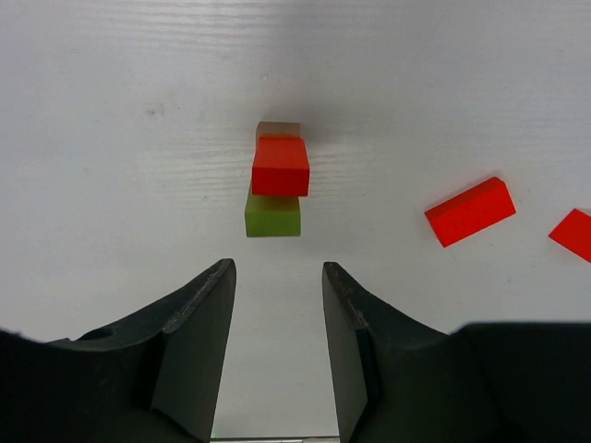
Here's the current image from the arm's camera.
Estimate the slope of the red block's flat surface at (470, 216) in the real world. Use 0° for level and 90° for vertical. 3 deg
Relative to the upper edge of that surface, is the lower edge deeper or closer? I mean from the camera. deeper
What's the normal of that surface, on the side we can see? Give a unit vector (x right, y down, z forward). [-0.02, 0.43, -0.90]
